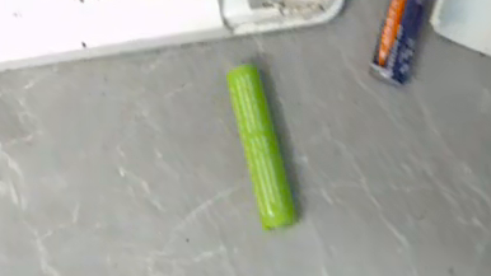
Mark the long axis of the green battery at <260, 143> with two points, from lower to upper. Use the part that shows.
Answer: <282, 227> and <240, 64>
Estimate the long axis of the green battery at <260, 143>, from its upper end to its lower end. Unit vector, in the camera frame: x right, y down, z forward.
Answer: [0.24, 0.96, -0.17]
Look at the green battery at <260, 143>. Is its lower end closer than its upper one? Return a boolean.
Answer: True
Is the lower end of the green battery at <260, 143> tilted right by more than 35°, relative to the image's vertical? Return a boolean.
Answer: False
